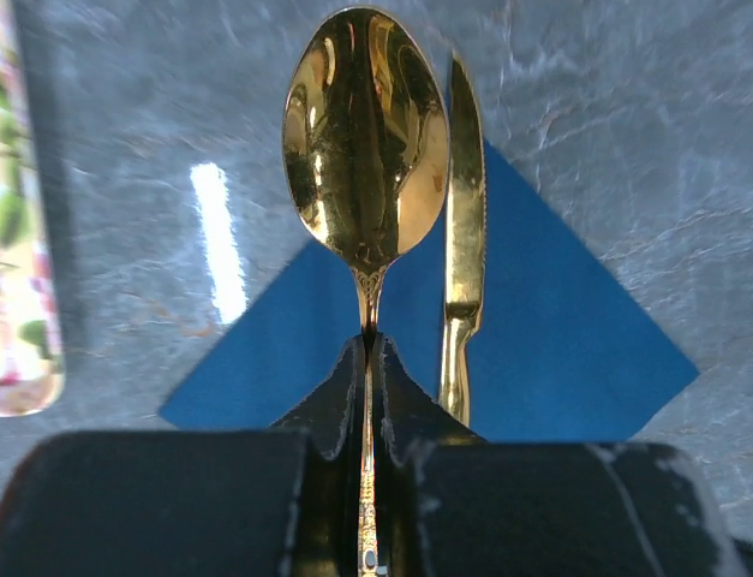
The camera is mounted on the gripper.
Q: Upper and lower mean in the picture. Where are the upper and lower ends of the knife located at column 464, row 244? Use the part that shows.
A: column 471, row 52 and column 457, row 424
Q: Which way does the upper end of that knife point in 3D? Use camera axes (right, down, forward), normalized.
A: (-0.02, -0.95, -0.32)
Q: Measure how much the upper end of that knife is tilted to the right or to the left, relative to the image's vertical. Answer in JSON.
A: {"direction": "right", "degrees": 2}
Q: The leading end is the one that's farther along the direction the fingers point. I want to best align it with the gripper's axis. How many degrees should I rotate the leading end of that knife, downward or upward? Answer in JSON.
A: {"turn": "down", "degrees": 59}
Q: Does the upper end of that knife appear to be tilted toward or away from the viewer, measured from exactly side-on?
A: toward
